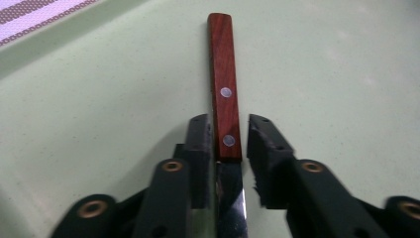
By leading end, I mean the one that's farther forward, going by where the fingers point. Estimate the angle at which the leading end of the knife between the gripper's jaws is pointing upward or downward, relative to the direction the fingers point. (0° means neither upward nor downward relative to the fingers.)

50° up

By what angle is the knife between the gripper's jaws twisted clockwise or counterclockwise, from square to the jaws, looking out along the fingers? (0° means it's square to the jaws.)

2° CCW

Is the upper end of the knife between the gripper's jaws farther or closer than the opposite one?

farther

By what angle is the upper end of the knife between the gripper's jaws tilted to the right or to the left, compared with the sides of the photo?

4° left

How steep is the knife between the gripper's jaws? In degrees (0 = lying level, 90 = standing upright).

2°

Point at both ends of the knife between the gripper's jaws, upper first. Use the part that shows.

(x=219, y=12) and (x=233, y=237)

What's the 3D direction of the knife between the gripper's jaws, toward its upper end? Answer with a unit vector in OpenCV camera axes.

[-0.03, -0.93, 0.38]

